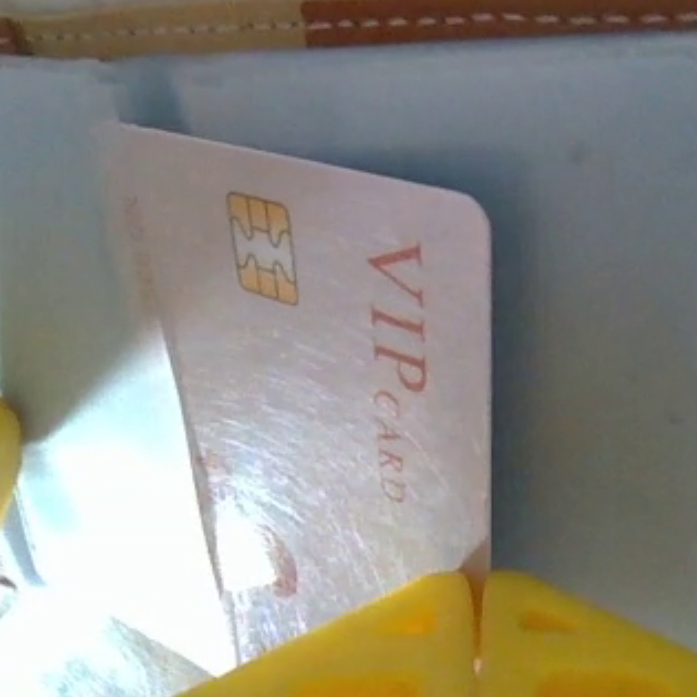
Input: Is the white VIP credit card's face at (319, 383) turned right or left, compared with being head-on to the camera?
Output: left
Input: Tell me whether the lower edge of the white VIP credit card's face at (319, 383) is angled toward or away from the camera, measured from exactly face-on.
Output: away
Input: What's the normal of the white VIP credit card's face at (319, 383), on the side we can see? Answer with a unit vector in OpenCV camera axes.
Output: [-0.58, 0.42, -0.70]
